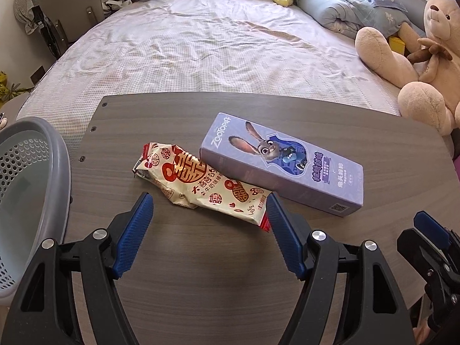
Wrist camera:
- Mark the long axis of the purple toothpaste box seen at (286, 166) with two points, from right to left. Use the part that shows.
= (364, 199) and (205, 134)
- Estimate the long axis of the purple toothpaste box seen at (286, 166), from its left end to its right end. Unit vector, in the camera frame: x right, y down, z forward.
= [0.92, 0.38, -0.08]
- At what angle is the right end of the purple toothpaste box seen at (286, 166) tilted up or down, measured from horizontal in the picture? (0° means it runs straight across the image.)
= 22° down
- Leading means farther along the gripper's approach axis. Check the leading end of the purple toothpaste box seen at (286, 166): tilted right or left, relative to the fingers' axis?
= Left
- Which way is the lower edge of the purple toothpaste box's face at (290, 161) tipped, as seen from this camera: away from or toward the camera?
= Toward the camera
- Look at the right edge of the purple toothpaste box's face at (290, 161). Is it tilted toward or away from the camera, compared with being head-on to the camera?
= Away from the camera
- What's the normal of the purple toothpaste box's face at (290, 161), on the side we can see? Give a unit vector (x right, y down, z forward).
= [0.09, -0.45, -0.89]
